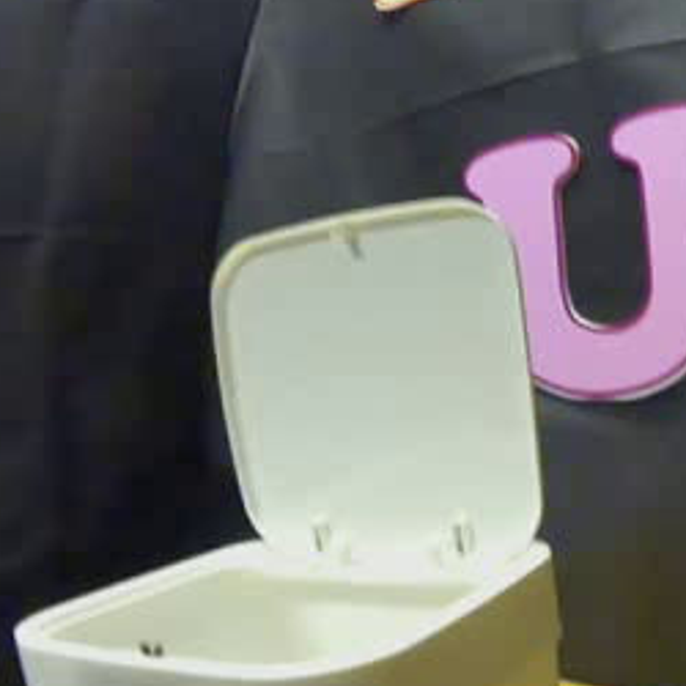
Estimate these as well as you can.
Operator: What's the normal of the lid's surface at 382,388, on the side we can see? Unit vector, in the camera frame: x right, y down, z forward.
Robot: [-0.57, 0.09, -0.82]
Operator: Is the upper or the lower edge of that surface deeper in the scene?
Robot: Lower
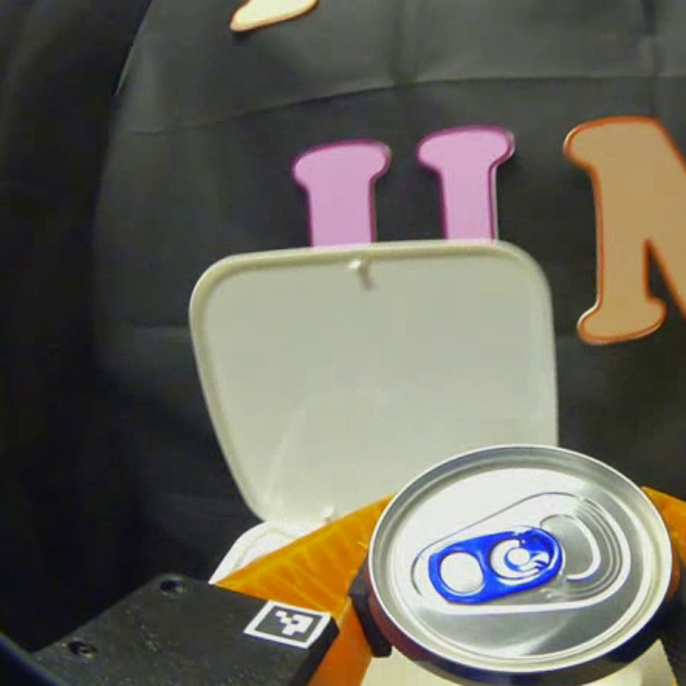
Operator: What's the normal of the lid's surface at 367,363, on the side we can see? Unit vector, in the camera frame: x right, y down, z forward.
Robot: [-0.24, 0.29, -0.93]
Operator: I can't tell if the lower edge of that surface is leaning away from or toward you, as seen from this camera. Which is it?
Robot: Away
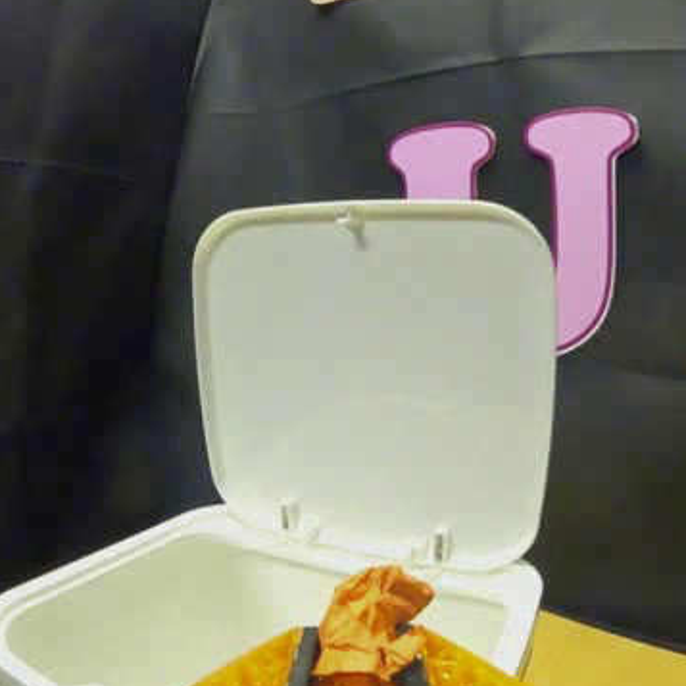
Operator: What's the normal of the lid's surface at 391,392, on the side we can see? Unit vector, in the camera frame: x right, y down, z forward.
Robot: [-0.49, 0.15, -0.86]
